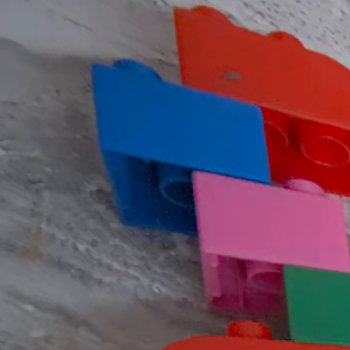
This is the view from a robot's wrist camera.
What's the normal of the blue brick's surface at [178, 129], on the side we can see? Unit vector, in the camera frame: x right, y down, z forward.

(0.01, -0.50, -0.87)

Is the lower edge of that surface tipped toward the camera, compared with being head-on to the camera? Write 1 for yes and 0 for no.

1

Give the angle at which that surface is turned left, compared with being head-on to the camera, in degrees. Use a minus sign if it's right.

-2

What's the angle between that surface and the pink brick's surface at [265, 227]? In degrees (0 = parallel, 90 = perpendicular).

1 deg

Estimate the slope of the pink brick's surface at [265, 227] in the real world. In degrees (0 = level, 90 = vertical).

2 deg

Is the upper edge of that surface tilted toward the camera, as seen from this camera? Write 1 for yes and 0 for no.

0

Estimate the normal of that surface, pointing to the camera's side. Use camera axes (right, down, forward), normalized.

(-0.01, -0.49, -0.87)

